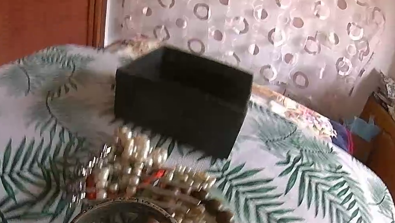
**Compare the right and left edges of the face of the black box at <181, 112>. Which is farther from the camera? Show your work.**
Normal (right, down, forward): x=-0.26, y=0.42, z=-0.87
Result: The left edge.

